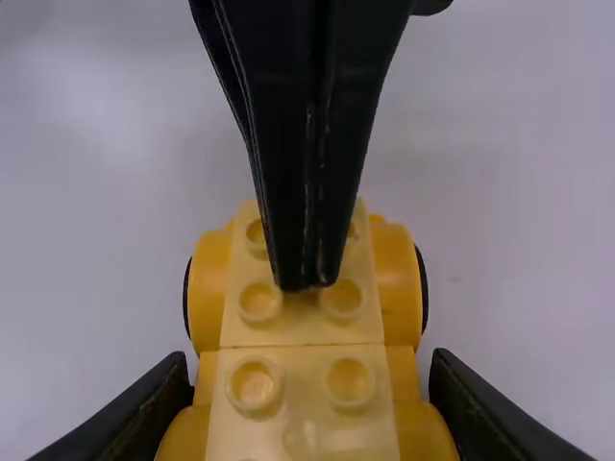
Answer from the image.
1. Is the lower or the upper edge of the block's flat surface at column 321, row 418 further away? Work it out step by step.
Normal (right, down, forward): [-0.04, -0.58, -0.81]
Result: Upper.
